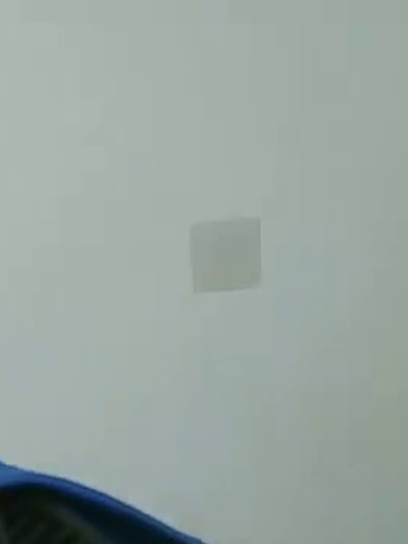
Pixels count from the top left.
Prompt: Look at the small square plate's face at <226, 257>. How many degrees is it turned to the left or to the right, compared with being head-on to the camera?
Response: To the right by 23°.

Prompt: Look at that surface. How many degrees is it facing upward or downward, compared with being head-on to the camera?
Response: Downward by 2°.

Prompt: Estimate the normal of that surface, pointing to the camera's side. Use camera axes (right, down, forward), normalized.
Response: x=0.36, y=0.05, z=-0.93

